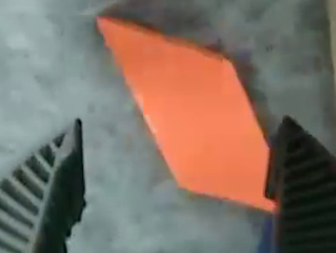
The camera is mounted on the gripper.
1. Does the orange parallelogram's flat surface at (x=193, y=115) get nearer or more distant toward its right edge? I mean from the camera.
More distant
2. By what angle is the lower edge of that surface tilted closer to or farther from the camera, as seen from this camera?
Farther from the camera by 21 degrees
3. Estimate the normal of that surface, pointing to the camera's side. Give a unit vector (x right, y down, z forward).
[0.12, 0.38, -0.92]
